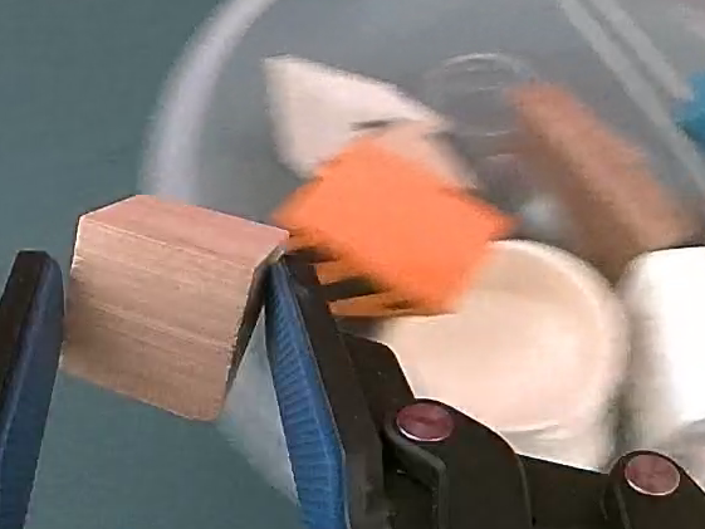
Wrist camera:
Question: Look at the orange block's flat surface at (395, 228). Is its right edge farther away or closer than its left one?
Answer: Farther away.

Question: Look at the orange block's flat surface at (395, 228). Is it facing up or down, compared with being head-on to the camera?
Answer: Up.

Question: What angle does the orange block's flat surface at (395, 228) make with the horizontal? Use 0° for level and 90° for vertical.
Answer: 11 degrees.

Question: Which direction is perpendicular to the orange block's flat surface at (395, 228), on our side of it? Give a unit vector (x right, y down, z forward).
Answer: x=0.17, y=-0.49, z=-0.85

